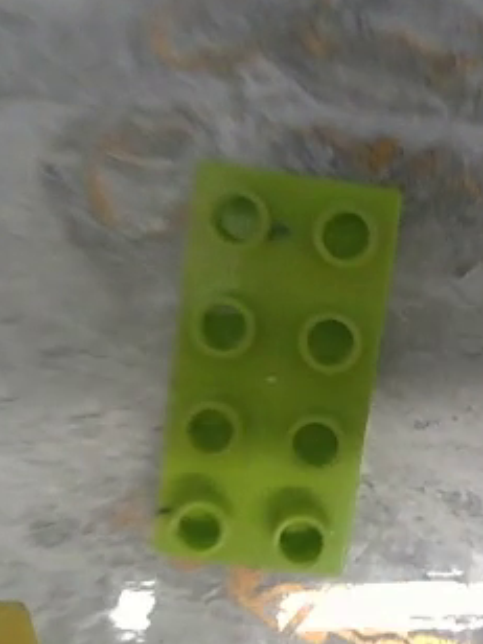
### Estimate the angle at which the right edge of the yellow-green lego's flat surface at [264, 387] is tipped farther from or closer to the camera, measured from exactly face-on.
6° closer to the camera

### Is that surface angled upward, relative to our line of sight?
No

